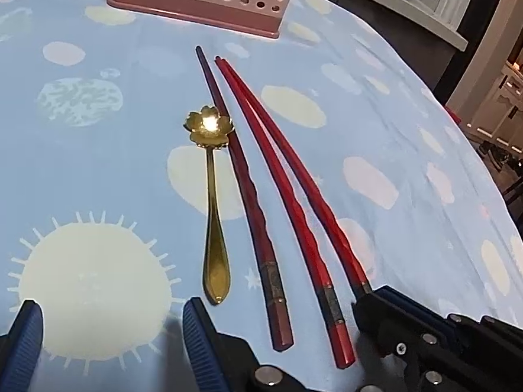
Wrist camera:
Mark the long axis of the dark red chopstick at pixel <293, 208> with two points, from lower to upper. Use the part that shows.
<346, 367> and <217, 56>
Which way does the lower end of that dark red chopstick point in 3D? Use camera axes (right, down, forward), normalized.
(0.31, 0.77, -0.55)
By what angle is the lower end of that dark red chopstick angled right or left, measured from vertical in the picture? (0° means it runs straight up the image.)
right by 23°
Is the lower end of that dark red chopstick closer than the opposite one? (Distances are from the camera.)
yes
